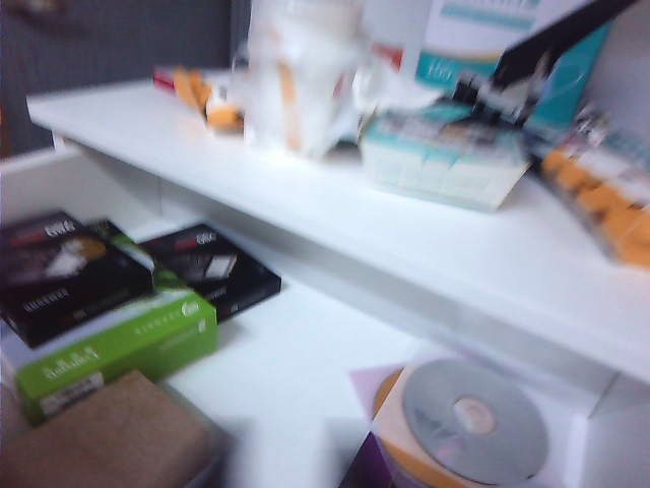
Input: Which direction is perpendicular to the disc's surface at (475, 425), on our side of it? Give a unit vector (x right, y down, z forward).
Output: (0.12, -0.83, -0.55)
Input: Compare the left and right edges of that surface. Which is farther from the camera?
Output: Right
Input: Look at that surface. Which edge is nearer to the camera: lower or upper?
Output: Lower
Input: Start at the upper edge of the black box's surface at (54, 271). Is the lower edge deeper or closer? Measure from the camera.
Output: Closer
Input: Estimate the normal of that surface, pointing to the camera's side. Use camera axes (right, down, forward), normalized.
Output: (0.12, -0.83, -0.54)
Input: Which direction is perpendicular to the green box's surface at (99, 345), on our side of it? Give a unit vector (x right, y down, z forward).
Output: (0.14, -0.82, -0.56)
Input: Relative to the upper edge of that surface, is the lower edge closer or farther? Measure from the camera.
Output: Closer
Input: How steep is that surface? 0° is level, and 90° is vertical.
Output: 3°
